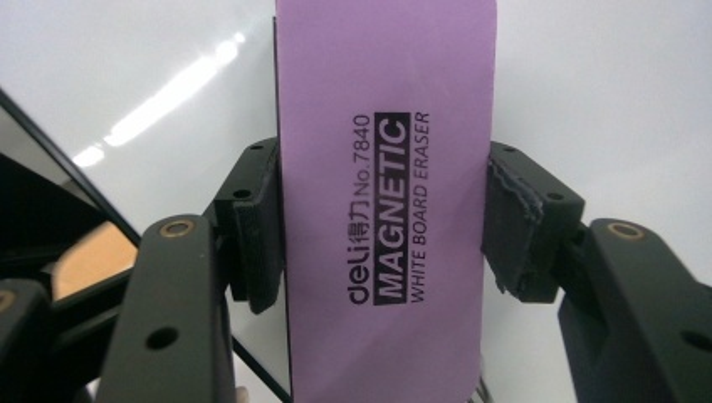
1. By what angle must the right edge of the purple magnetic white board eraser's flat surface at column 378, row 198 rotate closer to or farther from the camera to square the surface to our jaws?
Turn it closer to the camera by 6 deg.
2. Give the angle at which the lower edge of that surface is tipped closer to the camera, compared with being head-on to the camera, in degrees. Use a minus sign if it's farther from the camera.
-7
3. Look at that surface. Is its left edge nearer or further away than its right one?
Nearer.
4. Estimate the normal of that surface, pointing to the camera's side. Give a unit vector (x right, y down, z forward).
x=0.10, y=0.12, z=-0.99
